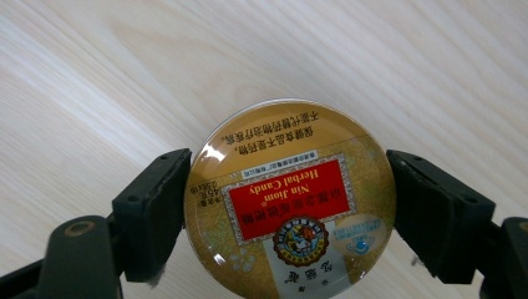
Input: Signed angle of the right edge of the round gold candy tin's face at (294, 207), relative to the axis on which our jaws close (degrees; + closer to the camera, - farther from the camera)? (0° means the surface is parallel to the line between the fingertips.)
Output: -2
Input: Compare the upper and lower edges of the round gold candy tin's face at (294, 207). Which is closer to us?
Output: upper
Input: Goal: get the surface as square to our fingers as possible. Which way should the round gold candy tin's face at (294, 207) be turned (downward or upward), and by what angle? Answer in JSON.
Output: {"turn": "down", "degrees": 11}
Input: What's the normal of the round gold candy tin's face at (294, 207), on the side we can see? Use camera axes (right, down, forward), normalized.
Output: x=0.05, y=0.12, z=-0.99
